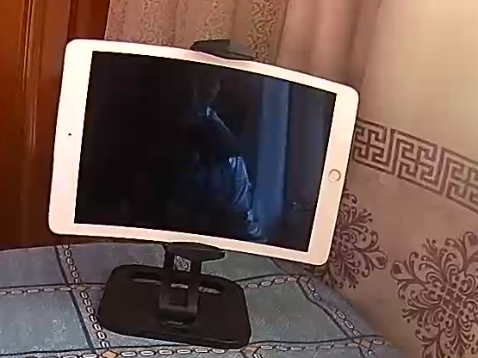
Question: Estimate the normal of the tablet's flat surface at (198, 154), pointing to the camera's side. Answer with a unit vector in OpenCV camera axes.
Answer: x=0.23, y=0.05, z=-0.97

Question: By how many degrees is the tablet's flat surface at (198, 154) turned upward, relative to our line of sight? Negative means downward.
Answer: 0

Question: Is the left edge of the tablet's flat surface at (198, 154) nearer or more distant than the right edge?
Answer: nearer

